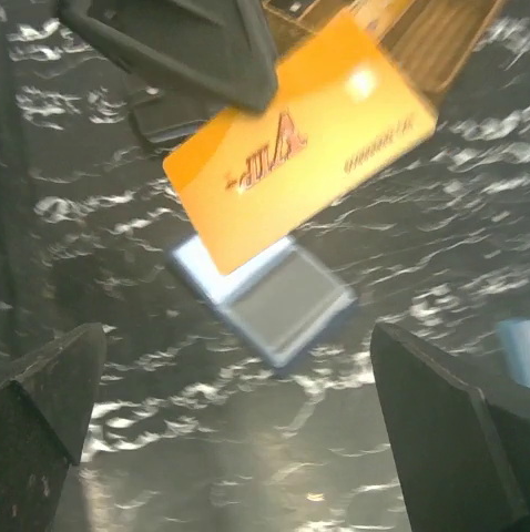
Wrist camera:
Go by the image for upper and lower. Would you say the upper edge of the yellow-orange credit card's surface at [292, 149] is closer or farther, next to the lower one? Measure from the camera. Farther
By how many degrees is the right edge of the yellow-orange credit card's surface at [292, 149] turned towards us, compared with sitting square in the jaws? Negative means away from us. 24
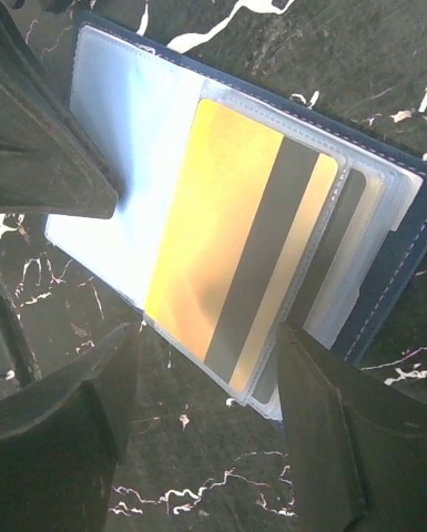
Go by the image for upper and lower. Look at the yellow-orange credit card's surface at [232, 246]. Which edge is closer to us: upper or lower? The upper edge
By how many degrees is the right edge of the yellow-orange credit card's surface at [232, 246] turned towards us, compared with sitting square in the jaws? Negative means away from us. 39
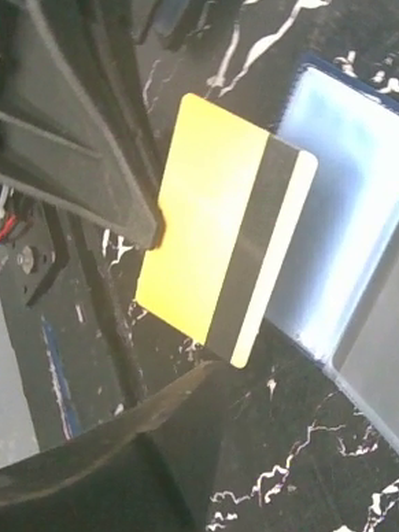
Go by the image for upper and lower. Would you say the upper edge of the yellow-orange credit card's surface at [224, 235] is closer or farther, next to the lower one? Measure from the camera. Closer
